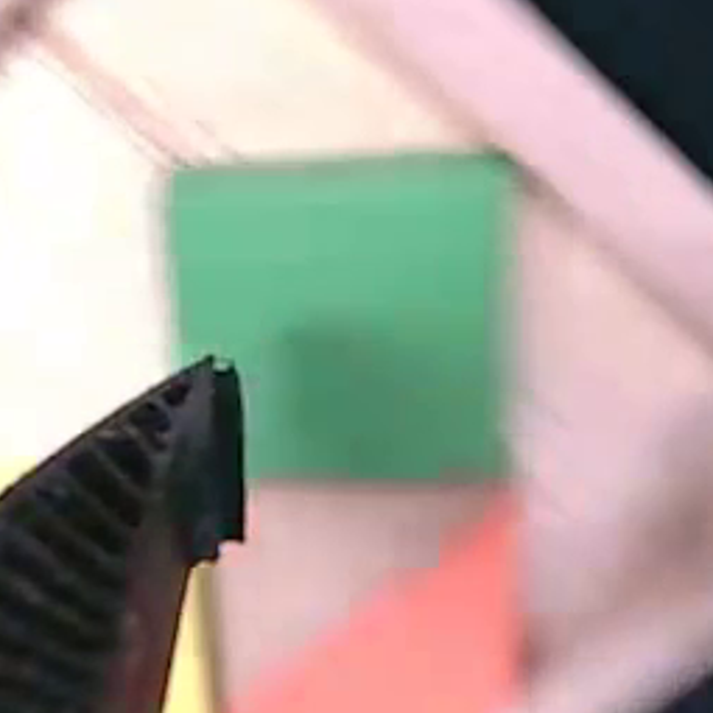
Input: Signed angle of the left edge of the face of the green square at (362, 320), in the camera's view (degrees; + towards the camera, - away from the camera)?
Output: 0
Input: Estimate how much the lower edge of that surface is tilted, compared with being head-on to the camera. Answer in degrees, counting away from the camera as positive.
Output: 27
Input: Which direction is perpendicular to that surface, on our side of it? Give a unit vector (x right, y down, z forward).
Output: (0.00, 0.48, -0.88)
